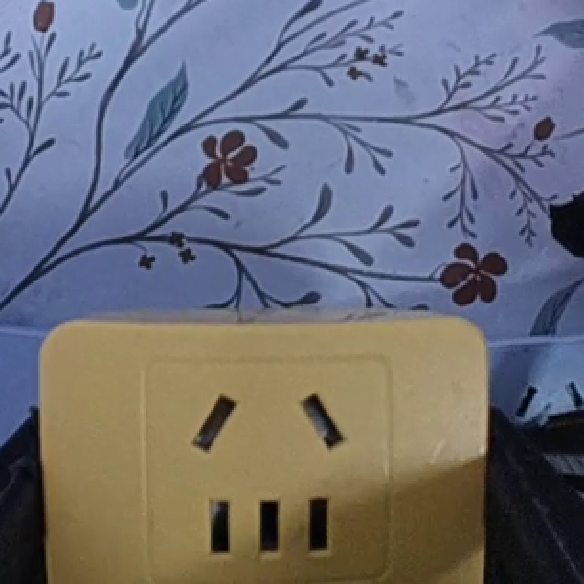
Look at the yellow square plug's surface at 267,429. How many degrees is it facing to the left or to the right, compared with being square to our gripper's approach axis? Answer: 5° right
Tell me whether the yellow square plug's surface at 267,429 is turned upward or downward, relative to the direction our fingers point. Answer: up
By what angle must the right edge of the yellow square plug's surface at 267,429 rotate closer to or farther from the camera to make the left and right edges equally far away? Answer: turn it 3° closer to the camera
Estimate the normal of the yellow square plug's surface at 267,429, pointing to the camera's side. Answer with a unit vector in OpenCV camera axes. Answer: x=0.09, y=0.01, z=-1.00
